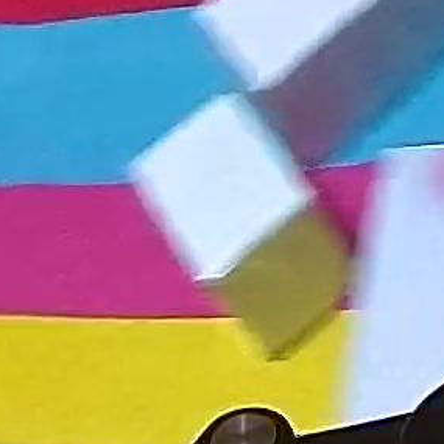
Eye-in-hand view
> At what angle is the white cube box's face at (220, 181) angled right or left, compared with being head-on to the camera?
left by 27°
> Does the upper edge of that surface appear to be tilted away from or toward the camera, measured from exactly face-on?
away from the camera
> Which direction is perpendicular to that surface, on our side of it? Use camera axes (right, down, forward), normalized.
(-0.41, -0.44, -0.80)
